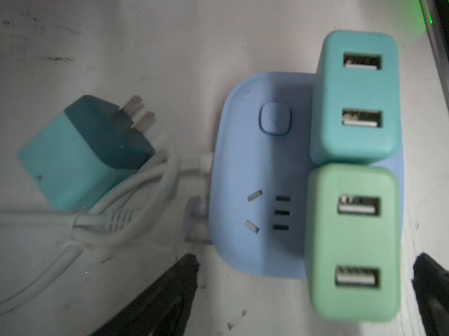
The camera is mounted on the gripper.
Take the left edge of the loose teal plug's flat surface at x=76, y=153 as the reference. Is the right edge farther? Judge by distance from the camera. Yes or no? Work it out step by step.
Normal (right, down, forward): x=-0.33, y=-0.06, z=-0.94
Result: no

